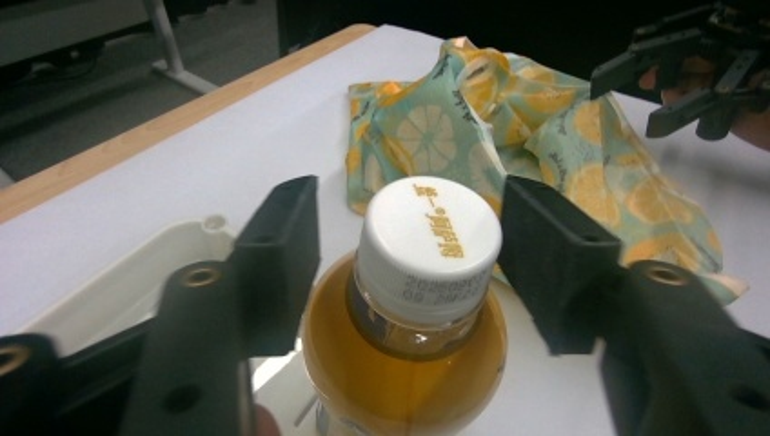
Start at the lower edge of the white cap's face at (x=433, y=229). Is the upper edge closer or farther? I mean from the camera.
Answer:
Farther
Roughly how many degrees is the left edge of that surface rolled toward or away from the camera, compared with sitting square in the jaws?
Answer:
Toward the camera by 8°
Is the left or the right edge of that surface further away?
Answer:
The right edge
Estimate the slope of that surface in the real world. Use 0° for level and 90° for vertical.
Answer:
4°
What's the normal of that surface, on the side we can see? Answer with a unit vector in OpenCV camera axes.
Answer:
[0.13, -0.71, -0.69]
